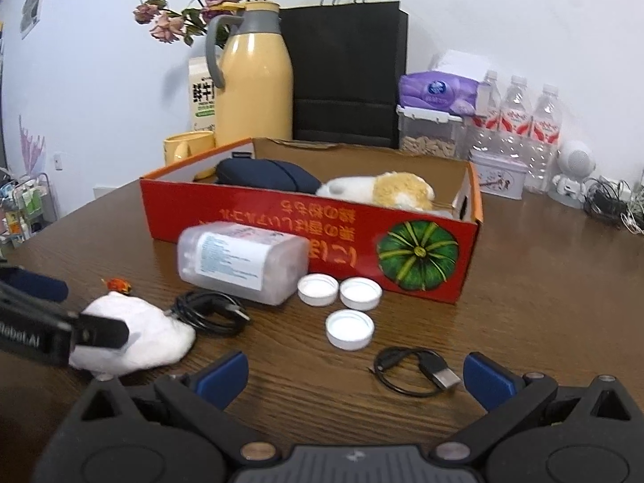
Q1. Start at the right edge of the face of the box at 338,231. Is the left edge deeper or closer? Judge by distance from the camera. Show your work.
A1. Normal (right, down, forward): (-0.37, 0.45, -0.81)
Result: deeper

